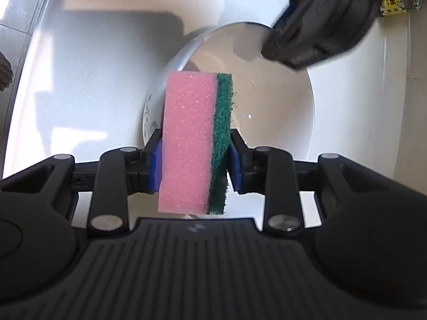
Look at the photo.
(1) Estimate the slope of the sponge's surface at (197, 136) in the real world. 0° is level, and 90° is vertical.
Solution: 37 degrees
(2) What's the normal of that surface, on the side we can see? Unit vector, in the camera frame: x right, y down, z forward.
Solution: [0.02, 0.08, -1.00]
